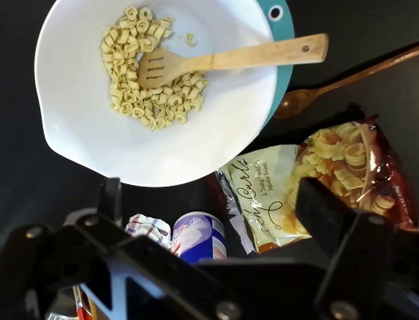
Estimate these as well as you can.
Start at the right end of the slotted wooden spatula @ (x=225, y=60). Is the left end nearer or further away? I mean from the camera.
further away
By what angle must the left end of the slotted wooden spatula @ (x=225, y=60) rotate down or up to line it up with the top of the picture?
turn it up by 7 deg
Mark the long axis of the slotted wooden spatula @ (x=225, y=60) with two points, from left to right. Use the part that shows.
(x=137, y=71) and (x=328, y=47)
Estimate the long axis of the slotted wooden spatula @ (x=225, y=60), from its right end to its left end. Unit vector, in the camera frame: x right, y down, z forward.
(-0.72, -0.15, 0.68)
